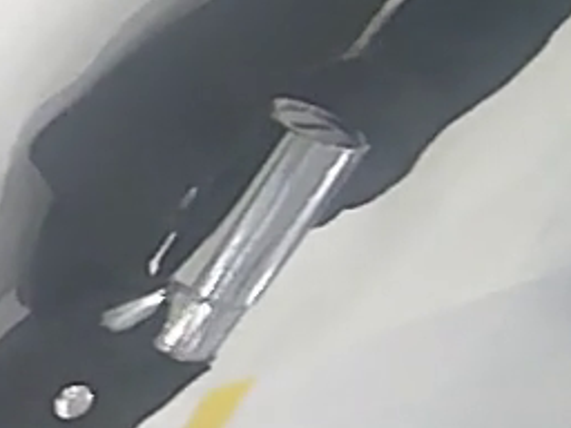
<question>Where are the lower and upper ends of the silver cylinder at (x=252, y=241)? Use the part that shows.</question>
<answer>(x=166, y=355) and (x=342, y=117)</answer>
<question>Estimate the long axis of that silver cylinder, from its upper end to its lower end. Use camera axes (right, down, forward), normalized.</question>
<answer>[-0.49, 0.82, 0.30]</answer>
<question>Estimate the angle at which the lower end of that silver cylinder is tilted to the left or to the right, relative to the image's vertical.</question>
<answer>to the left by 37 degrees</answer>
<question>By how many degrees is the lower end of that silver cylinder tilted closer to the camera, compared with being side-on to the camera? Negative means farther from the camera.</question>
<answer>-19</answer>
